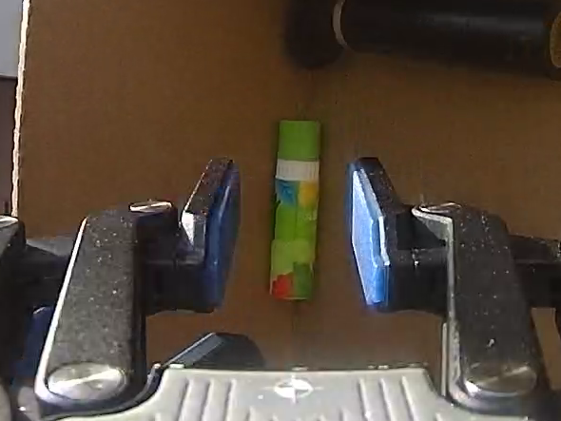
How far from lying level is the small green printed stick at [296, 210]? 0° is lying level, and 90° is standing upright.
2 degrees
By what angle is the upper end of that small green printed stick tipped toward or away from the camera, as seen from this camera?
toward the camera by 11 degrees
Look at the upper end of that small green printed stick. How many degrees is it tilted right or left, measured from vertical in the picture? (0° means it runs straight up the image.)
right by 2 degrees
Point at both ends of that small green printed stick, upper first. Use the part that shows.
[299, 119] and [293, 301]
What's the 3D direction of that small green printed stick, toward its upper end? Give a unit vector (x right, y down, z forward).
[0.03, -0.98, -0.19]
